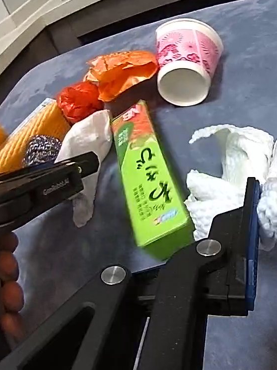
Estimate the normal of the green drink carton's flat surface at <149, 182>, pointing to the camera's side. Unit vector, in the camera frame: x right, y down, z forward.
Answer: (-0.49, -0.55, -0.67)
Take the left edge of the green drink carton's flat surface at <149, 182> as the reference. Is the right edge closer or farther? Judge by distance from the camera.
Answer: closer
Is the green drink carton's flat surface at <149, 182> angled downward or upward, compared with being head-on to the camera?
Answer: up
